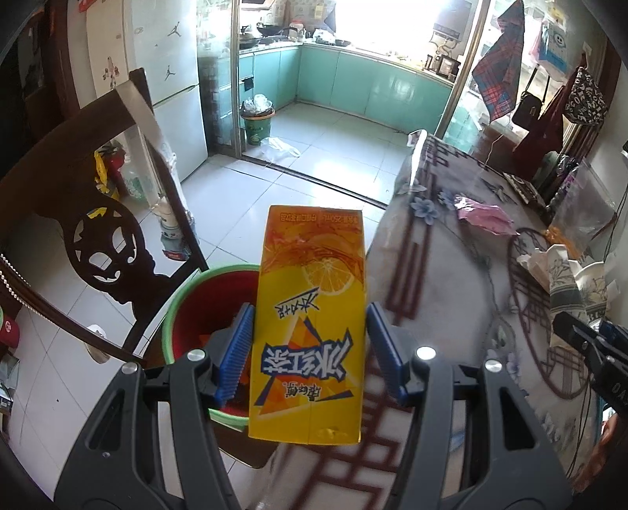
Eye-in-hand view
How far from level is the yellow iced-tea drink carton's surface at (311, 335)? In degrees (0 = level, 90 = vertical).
14°
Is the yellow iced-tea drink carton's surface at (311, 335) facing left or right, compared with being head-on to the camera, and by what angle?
0°
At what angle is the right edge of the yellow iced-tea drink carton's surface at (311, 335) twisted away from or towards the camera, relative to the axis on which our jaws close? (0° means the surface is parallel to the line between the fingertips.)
0°
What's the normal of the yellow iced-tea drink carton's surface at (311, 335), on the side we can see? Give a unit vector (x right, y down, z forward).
(0.02, -0.38, -0.93)
